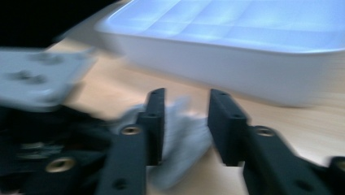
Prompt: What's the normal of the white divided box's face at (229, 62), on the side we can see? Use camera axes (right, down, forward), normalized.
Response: [-0.51, 0.73, -0.46]

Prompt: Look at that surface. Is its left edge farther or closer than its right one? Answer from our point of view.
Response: farther

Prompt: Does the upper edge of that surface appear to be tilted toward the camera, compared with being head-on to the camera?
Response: yes

